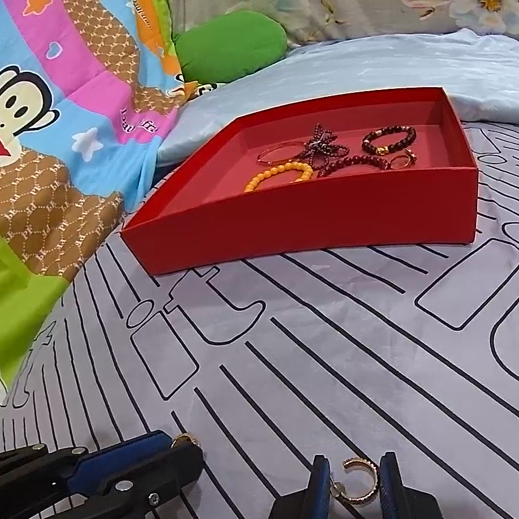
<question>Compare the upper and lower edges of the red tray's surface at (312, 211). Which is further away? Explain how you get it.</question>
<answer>Normal (right, down, forward): (-0.26, 0.67, -0.69)
Result: Lower.</answer>
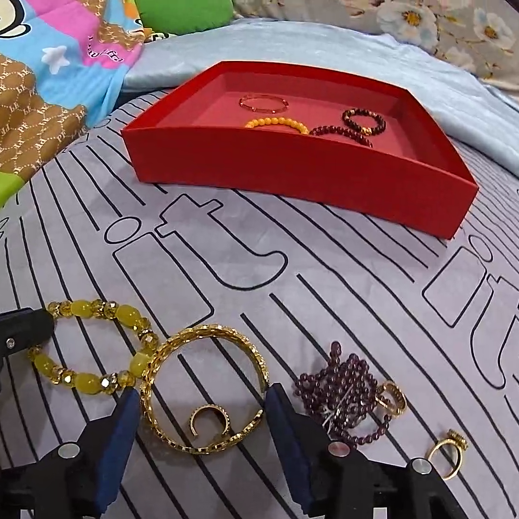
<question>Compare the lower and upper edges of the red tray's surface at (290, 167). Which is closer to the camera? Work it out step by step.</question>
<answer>Normal (right, down, forward): (-0.24, 0.76, -0.60)
Result: Upper.</answer>
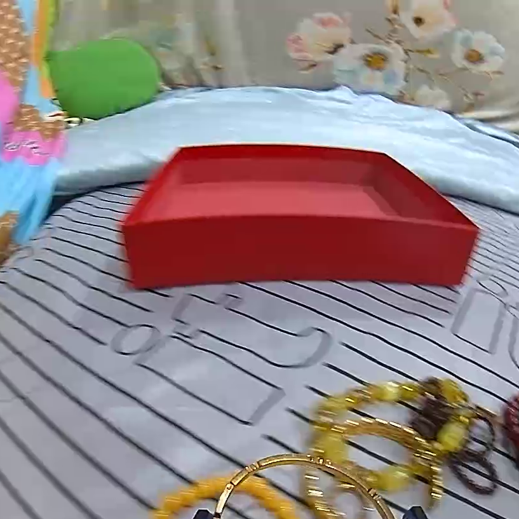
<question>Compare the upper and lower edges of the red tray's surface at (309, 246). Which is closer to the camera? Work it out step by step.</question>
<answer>Normal (right, down, forward): (0.03, 0.51, -0.86)
Result: Upper.</answer>
